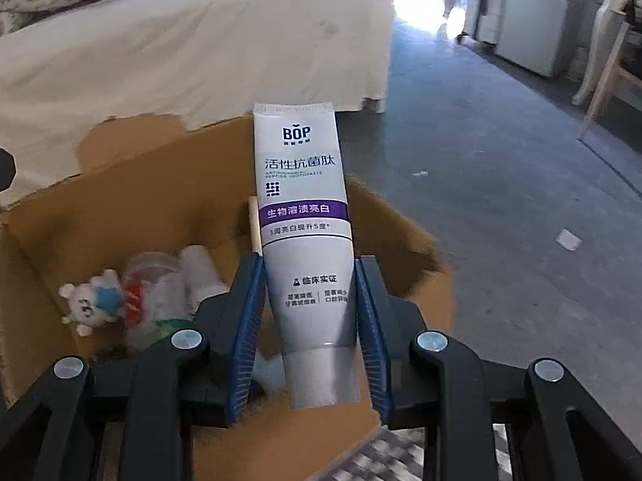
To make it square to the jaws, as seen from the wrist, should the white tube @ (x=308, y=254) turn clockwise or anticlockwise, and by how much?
turn it clockwise by 8°

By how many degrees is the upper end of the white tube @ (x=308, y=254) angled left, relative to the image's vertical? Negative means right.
6

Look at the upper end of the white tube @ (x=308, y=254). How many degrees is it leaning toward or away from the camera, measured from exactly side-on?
away from the camera by 12°

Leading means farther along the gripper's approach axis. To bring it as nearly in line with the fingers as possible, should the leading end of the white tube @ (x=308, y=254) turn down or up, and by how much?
turn it down by 51°

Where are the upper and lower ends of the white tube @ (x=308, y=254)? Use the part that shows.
(x=292, y=100) and (x=324, y=405)

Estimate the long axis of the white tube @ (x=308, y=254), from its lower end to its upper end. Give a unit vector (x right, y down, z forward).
x=-0.11, y=-0.97, z=0.21

